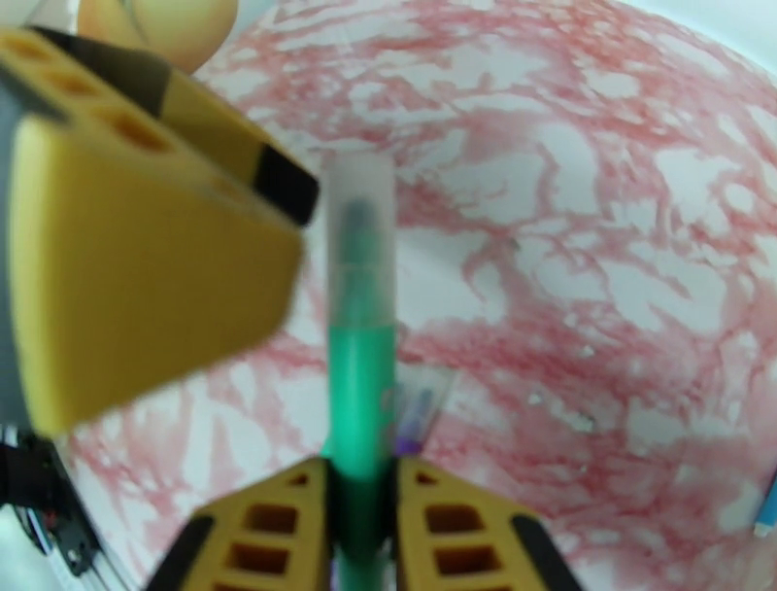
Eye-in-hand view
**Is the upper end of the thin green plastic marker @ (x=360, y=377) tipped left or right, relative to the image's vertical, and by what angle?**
0°

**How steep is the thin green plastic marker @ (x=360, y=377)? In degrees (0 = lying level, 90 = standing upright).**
21°

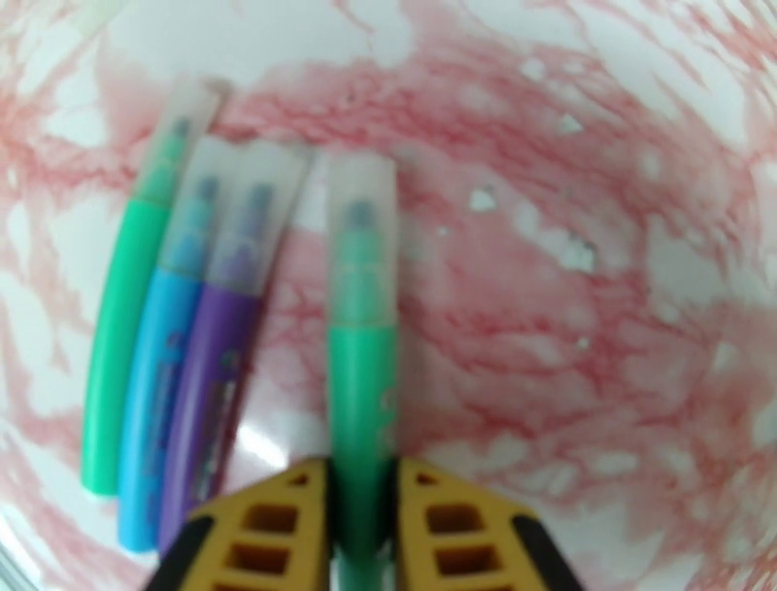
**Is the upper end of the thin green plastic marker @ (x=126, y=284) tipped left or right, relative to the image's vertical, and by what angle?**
Right by 14°

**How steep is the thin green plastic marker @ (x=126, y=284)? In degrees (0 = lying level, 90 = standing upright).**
3°

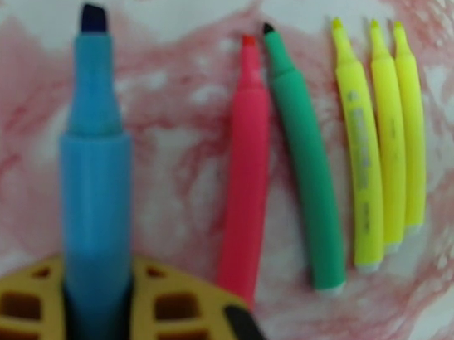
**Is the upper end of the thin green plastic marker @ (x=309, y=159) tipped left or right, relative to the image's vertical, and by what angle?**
Left by 13°

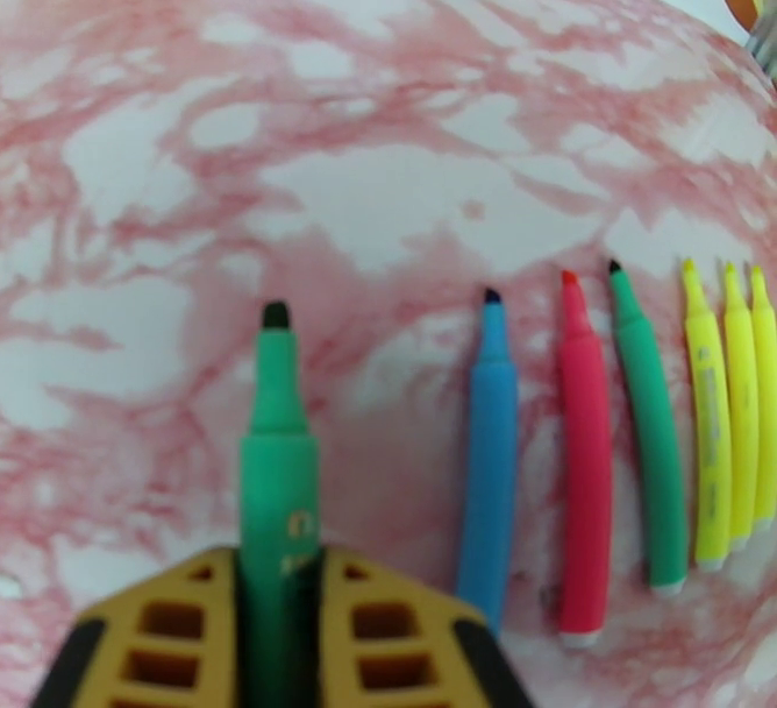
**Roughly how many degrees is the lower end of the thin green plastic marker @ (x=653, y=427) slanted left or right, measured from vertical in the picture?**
Right by 8°

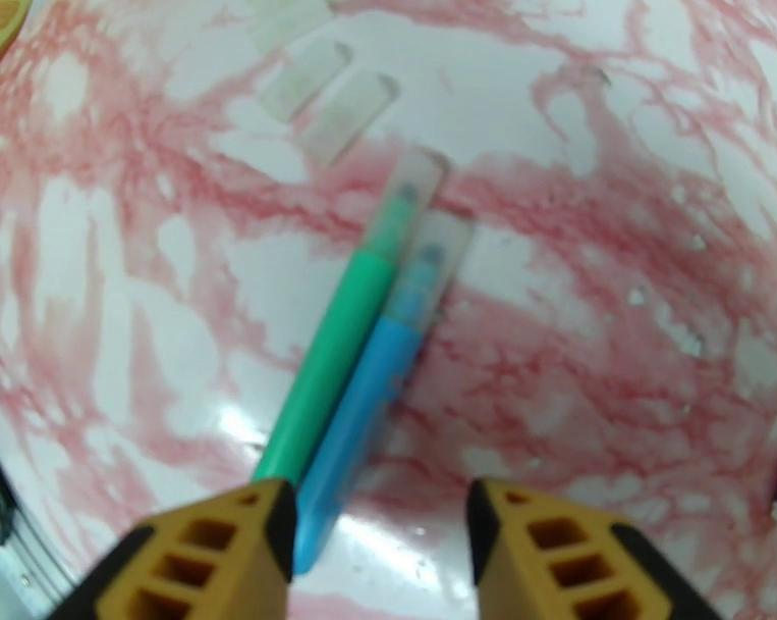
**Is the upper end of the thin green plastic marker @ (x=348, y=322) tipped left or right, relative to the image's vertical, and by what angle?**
Right by 26°

